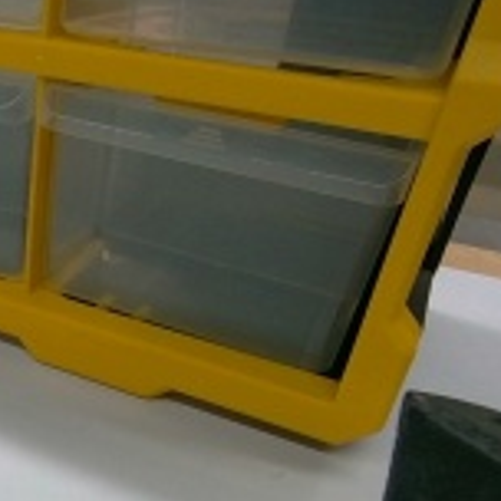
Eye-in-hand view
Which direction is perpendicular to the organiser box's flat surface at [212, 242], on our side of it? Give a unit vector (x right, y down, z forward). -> (-0.25, 0.35, -0.90)
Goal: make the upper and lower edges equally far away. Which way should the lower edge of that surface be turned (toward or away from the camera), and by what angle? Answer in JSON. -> {"turn": "toward", "degrees": 21}
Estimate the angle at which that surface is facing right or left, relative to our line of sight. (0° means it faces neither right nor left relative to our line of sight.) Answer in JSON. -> {"direction": "left", "degrees": 18}
